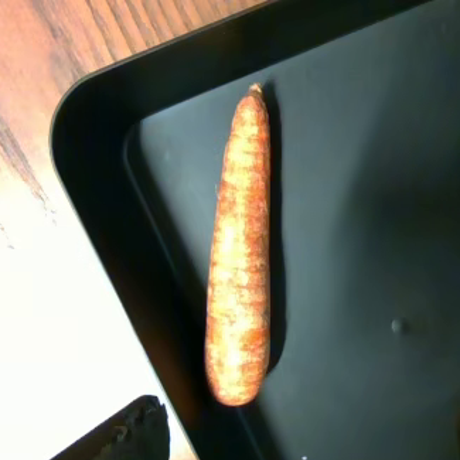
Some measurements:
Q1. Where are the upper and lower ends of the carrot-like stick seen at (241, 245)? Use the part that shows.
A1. (249, 83) and (234, 405)

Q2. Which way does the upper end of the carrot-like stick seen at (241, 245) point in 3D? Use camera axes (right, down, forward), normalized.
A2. (0.05, -1.00, -0.02)

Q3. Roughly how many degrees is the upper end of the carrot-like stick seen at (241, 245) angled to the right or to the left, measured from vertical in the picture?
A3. To the right by 3 degrees.

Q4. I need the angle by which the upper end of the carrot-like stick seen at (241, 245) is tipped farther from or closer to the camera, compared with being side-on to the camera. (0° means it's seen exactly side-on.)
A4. Closer to the camera by 3 degrees.

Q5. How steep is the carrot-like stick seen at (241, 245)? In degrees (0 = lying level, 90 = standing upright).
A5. 6 degrees.

